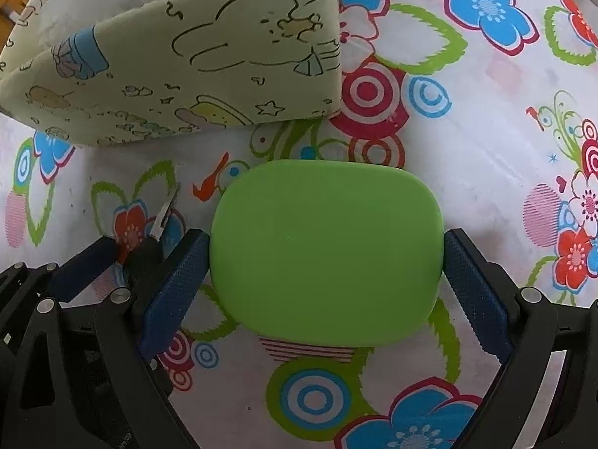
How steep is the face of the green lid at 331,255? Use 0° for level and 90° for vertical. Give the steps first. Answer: Normal (right, down, forward): (-0.13, 0.01, -0.99)
Up: (-0.16, -0.08, -0.98)
Result: 5 degrees
